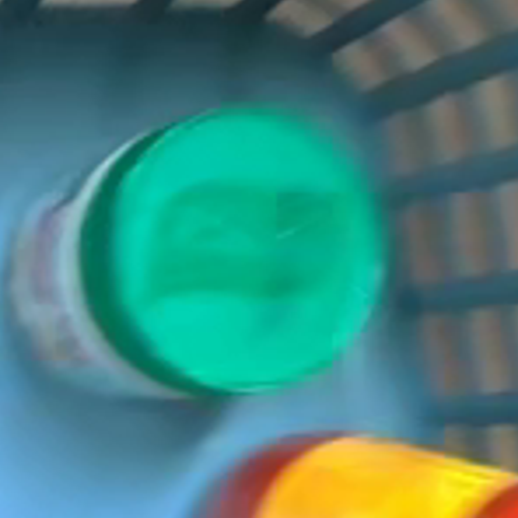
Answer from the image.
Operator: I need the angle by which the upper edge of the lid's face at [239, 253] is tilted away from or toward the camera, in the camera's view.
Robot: 4° away
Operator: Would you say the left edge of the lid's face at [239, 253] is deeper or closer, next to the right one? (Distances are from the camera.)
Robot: closer
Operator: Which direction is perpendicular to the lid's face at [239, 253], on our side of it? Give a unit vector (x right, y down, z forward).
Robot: x=0.40, y=-0.07, z=-0.91
